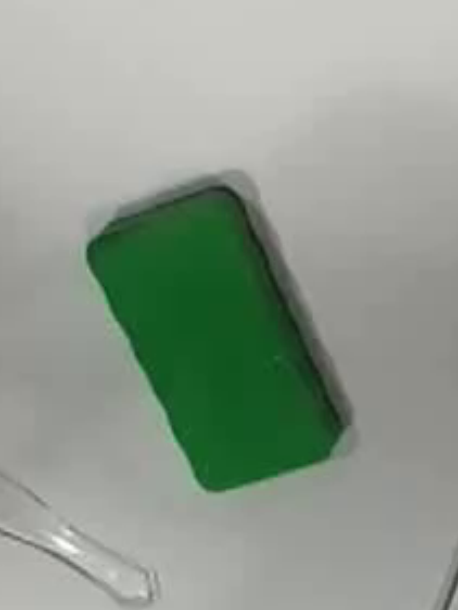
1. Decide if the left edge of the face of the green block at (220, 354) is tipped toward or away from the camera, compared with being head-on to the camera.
Away
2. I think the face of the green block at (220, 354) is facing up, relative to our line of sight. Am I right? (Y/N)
N
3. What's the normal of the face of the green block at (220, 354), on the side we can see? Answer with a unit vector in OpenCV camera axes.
[-0.22, 0.31, -0.93]
